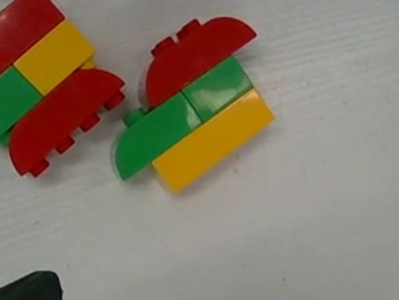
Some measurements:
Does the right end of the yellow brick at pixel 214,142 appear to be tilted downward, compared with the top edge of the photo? No
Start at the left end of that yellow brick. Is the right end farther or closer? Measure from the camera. Farther
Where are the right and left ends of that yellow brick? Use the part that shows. 265,103 and 163,180
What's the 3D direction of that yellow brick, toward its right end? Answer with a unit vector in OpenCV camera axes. (0.79, -0.59, 0.18)
